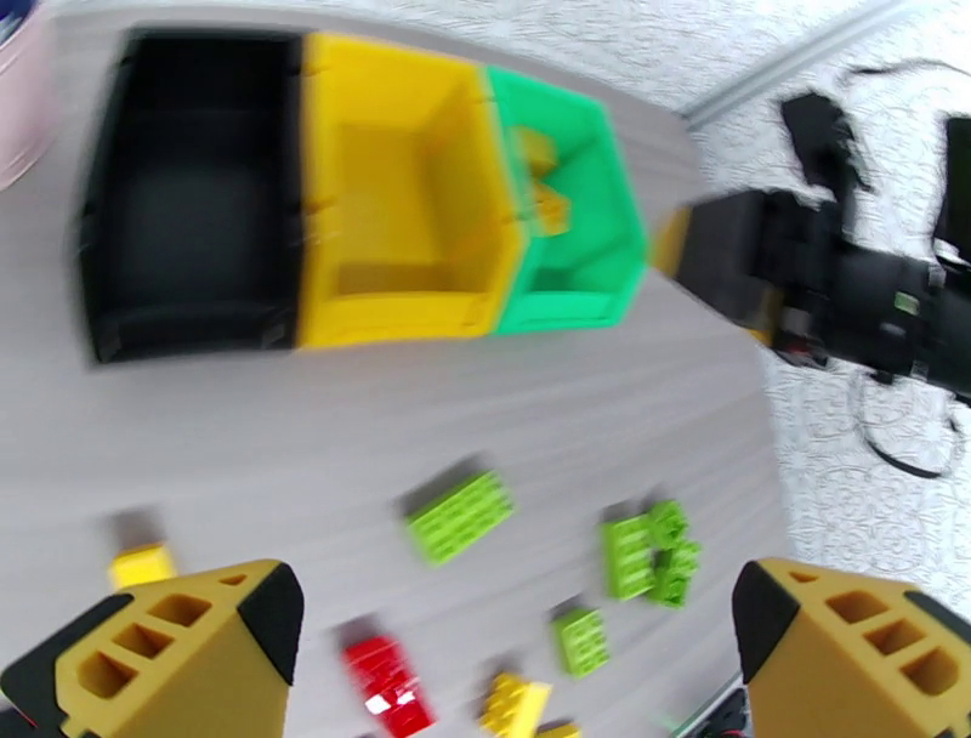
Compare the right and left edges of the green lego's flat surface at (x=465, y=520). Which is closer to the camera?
the left edge
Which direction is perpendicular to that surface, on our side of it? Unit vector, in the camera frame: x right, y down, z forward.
(0.54, -0.23, -0.81)
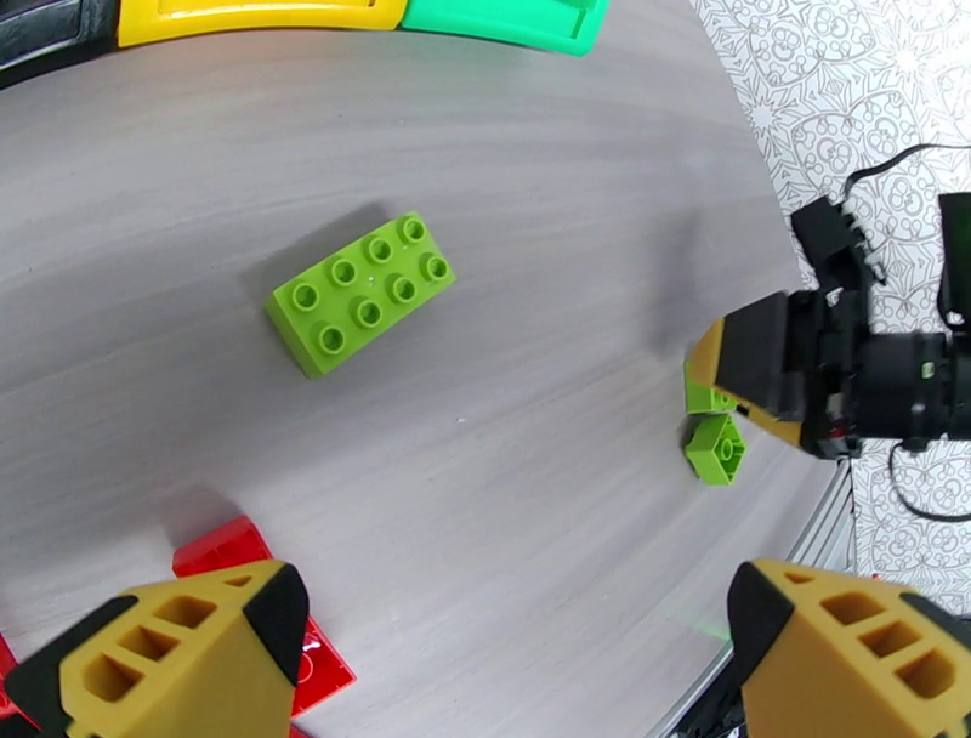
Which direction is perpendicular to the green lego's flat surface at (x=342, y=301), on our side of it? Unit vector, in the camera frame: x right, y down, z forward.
(0.58, -0.12, -0.80)
